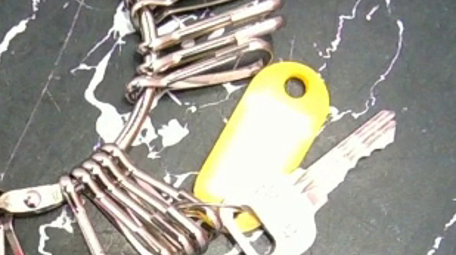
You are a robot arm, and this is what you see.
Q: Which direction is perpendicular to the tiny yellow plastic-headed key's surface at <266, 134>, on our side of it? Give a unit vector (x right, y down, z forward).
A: [0.19, -0.29, -0.94]
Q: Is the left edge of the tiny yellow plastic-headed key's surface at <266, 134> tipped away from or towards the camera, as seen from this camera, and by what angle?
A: Towards by 15 degrees.
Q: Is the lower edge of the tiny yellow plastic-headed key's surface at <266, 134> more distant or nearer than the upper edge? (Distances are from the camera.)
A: Nearer.
